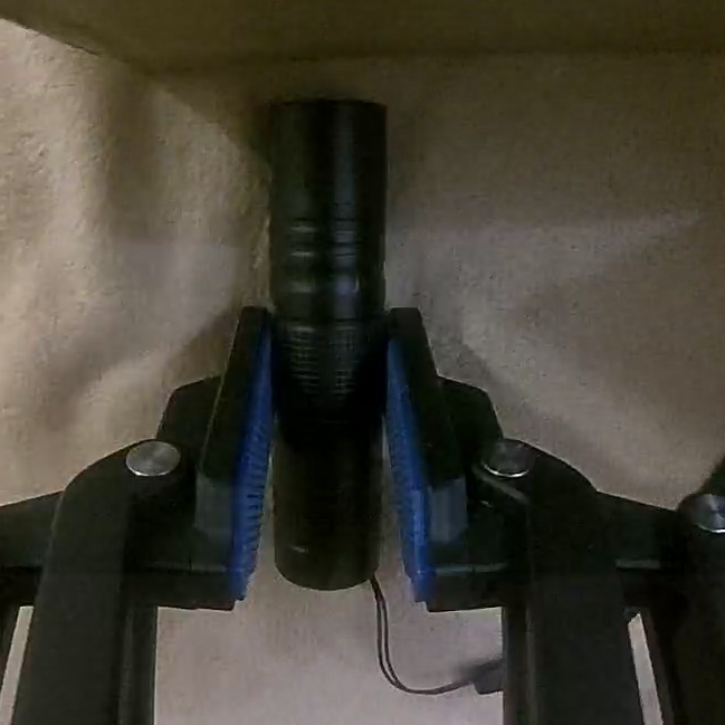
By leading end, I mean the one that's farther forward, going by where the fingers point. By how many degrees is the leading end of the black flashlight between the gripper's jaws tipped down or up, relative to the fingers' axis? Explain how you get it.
Ends: upper (330, 100); lower (324, 589)
Axis, lower to upper (right, down, forward): (0.02, -0.96, -0.28)
Fingers: (-0.06, -0.55, 0.83)
Result: 73 degrees up
